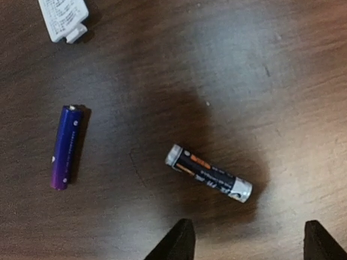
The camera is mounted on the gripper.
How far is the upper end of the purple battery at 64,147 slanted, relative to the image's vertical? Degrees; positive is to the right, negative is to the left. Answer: 10
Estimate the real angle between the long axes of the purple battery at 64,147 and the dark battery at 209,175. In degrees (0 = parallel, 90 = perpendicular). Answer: 79 deg
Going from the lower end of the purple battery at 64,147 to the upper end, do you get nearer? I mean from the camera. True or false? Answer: True
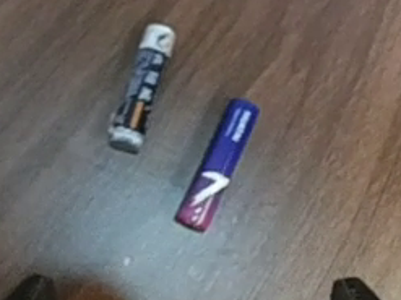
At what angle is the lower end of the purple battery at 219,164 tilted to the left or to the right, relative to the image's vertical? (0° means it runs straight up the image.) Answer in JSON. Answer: {"direction": "left", "degrees": 25}
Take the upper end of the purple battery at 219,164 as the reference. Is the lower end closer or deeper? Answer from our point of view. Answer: Closer
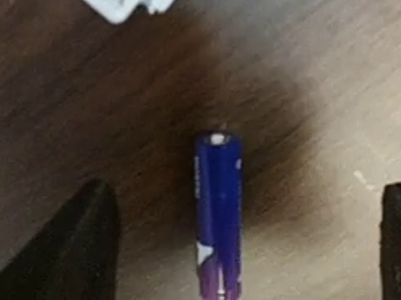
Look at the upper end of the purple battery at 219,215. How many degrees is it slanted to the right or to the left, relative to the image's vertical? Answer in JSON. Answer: {"direction": "left", "degrees": 2}
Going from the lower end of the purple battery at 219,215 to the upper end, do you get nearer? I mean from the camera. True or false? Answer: True
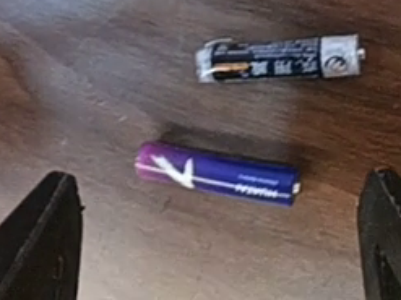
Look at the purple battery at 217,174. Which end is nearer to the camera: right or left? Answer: The right end
